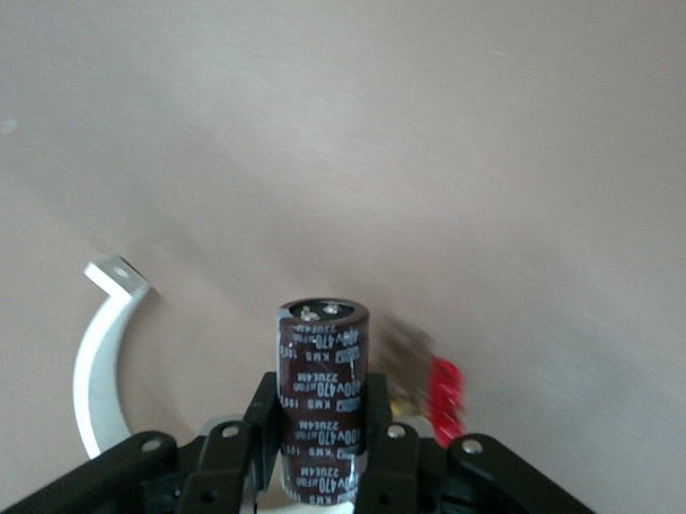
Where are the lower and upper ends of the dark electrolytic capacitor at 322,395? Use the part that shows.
325,504 and 319,299

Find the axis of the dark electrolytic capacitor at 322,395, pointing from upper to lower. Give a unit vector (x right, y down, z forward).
x=0.02, y=1.00, z=0.08

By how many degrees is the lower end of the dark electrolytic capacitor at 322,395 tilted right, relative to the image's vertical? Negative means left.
2

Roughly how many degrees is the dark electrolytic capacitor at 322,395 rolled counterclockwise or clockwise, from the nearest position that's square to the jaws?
0°

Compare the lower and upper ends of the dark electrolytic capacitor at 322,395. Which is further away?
lower

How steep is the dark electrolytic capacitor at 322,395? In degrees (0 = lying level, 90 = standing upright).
2°

